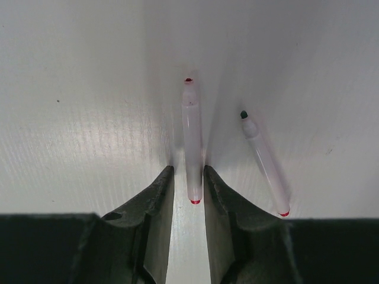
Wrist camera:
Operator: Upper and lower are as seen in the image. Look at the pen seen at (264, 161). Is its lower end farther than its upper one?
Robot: Yes.
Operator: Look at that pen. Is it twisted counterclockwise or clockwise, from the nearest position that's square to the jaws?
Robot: Counterclockwise.
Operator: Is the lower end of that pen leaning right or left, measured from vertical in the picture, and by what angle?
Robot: 23° right.
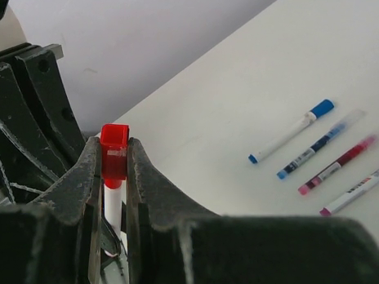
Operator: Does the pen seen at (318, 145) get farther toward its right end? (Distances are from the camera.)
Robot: Yes.
